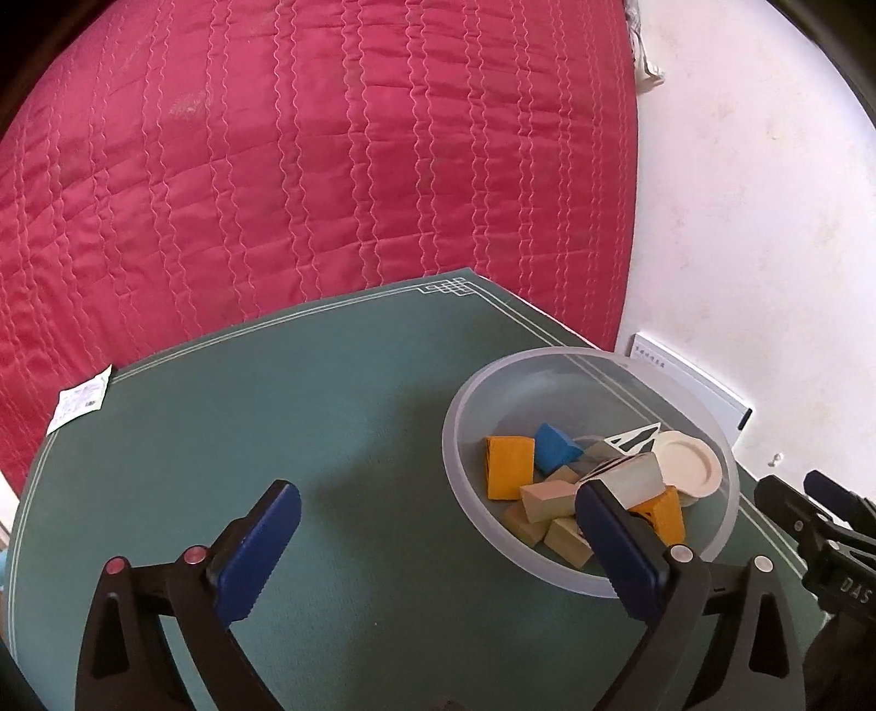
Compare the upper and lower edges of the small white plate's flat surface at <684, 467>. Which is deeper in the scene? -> the upper edge
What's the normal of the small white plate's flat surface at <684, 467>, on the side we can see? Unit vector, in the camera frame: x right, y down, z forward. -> (-0.02, -0.83, -0.56)
